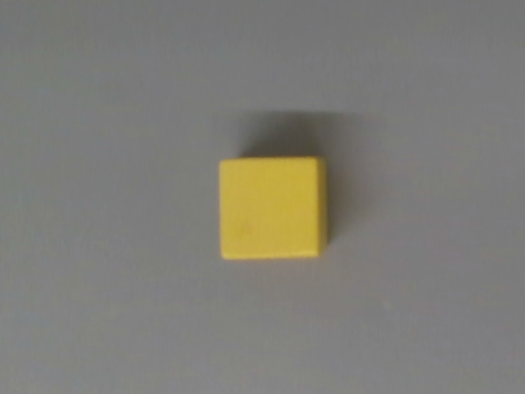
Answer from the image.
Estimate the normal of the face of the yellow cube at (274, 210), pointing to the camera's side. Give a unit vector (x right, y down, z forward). [-0.13, 0.07, -0.99]
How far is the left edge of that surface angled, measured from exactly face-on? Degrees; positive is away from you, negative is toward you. 7
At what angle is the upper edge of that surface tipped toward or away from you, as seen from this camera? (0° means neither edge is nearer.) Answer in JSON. {"direction": "toward", "degrees": 5}
